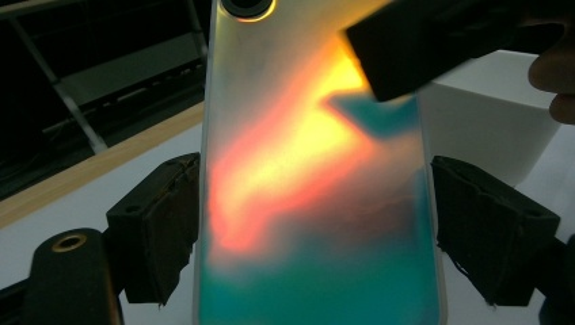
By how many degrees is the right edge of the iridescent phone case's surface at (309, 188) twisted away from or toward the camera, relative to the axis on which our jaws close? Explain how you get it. Normal (right, down, forward): x=-0.02, y=-0.15, z=-0.99
Line between the fingertips: x=1.00, y=0.00, z=0.00
Result: 1° toward
